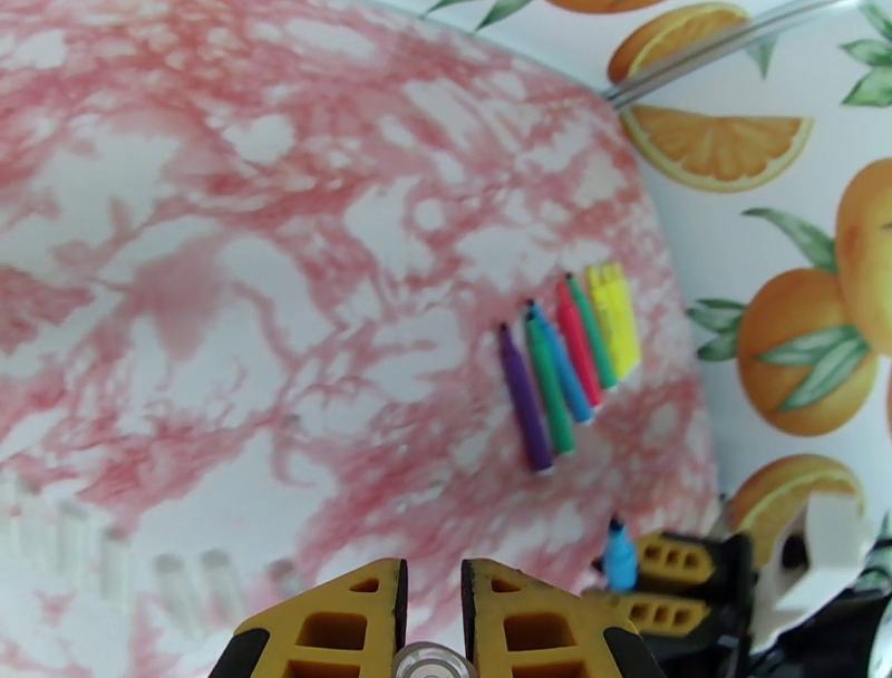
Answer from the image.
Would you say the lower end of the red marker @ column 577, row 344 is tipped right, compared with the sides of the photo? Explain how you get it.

Ends: lower column 595, row 406; upper column 557, row 282
Result: yep

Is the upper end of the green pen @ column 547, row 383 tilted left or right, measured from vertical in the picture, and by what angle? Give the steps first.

Ends: upper column 527, row 314; lower column 566, row 453
Result: 15° left

